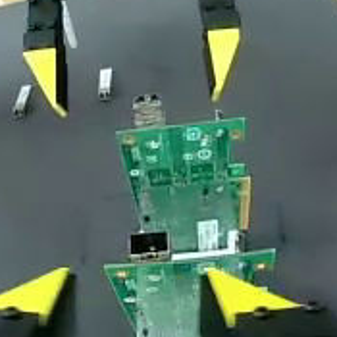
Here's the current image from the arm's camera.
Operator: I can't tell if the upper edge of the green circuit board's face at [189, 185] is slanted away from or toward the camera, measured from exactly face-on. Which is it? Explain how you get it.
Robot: Normal (right, down, forward): x=0.07, y=0.74, z=-0.67
Result: toward
